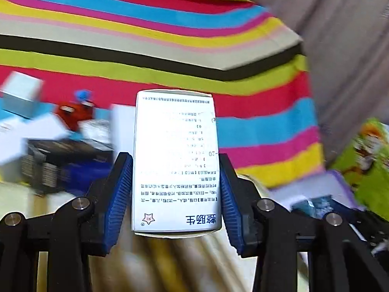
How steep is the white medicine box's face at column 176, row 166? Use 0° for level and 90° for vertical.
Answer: 29°
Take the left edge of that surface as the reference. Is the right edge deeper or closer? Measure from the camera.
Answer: Deeper
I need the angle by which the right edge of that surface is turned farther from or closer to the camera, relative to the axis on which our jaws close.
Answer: Farther by 6°
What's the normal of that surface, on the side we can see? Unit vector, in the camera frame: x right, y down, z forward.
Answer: (0.22, -0.21, -0.95)
